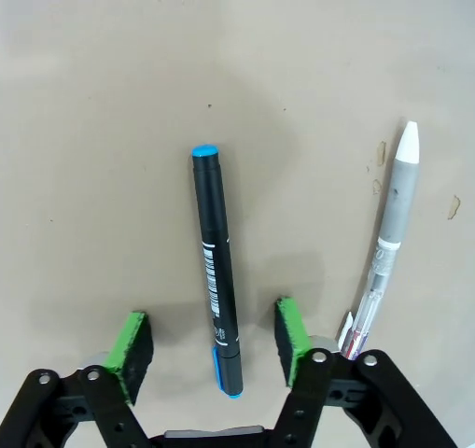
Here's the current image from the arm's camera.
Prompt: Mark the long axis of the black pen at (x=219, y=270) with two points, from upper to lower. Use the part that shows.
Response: (x=204, y=145) and (x=232, y=395)

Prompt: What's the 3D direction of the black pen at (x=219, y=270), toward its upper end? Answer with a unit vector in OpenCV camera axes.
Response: x=-0.07, y=-0.89, z=-0.44

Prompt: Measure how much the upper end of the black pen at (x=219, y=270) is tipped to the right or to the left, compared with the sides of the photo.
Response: left by 6°

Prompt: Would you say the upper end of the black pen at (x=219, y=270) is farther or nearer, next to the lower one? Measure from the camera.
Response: nearer

